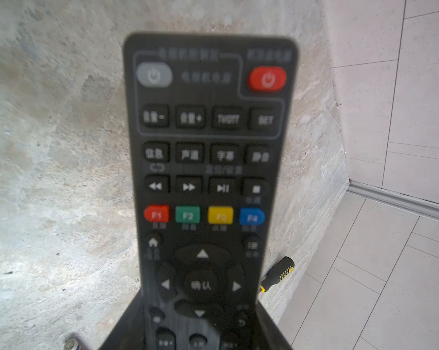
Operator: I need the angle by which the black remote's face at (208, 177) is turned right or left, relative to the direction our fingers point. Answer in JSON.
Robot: {"direction": "none", "degrees": 0}
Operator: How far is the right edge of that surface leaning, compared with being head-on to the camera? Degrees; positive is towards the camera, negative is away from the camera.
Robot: -5
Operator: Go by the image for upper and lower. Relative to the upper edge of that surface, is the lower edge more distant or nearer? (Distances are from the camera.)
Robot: more distant
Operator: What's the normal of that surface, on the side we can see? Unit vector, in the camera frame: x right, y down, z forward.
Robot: x=0.14, y=0.25, z=-0.96
